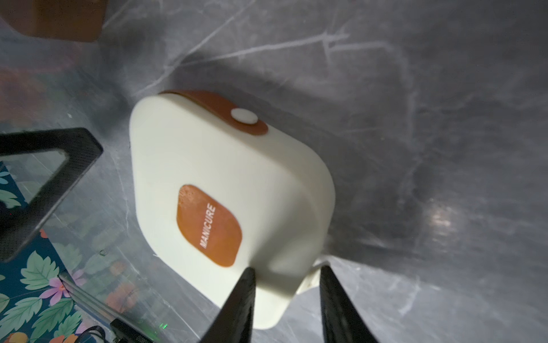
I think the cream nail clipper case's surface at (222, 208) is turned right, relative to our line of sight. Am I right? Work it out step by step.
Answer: Normal (right, down, forward): [-0.39, 0.37, -0.85]
Result: no
